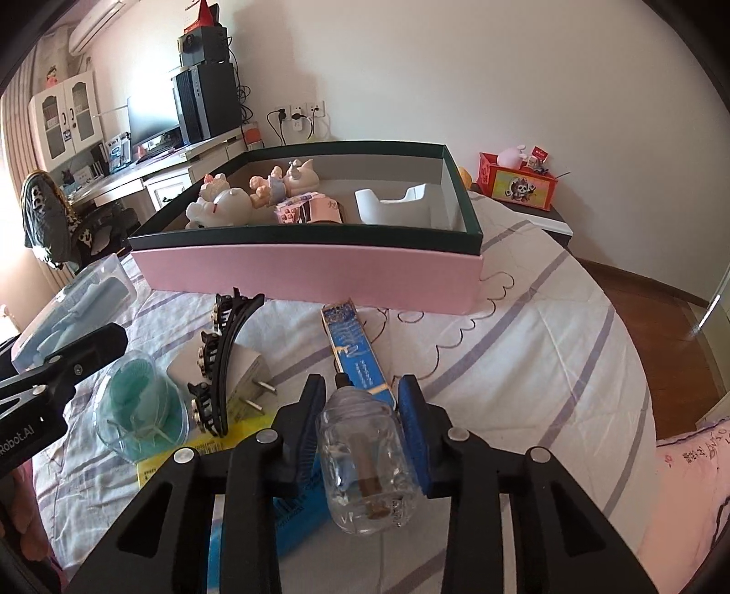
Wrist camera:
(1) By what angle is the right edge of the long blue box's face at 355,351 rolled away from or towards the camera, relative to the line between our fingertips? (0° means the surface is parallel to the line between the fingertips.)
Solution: 7 degrees towards
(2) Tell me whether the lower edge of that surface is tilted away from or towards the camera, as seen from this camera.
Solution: towards
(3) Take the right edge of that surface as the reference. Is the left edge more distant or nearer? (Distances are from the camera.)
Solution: more distant
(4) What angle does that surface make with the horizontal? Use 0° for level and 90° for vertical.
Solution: 3 degrees
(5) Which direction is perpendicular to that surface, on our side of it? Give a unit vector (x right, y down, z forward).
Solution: x=-0.10, y=-0.73, z=-0.67
